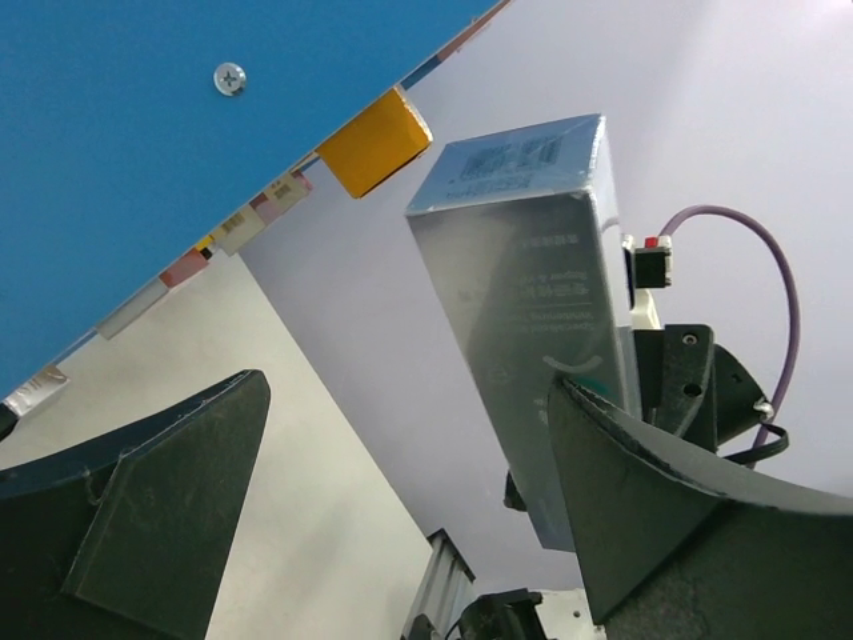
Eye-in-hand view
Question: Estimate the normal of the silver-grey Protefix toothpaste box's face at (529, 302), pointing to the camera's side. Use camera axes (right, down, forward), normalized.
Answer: (-0.30, 0.67, -0.67)

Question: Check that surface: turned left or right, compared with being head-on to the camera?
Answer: left

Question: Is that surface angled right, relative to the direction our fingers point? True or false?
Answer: false

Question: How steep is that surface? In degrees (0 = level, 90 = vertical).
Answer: 59°

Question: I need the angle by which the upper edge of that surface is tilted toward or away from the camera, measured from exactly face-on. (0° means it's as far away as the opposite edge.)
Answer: toward the camera by 41°

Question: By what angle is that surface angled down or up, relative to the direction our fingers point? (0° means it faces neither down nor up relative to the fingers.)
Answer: up by 5°

